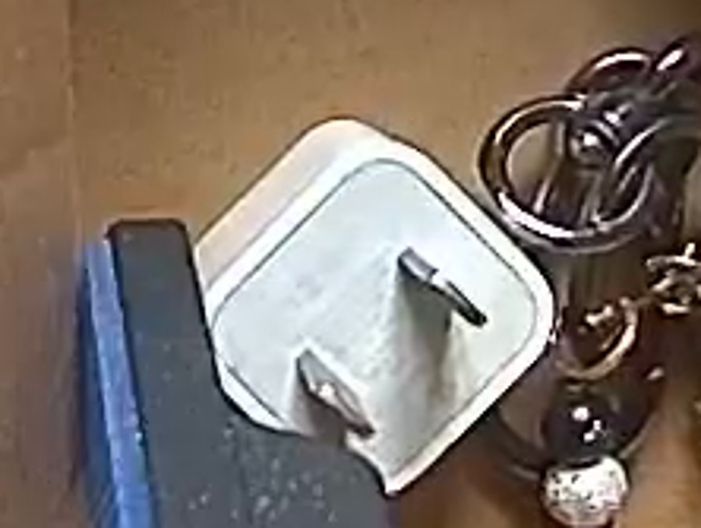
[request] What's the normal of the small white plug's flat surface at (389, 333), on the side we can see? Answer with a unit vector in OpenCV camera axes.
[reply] x=0.23, y=0.17, z=-0.96
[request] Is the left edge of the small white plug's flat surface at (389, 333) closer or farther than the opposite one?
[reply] Closer
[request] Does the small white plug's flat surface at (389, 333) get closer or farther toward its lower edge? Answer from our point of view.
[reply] Farther
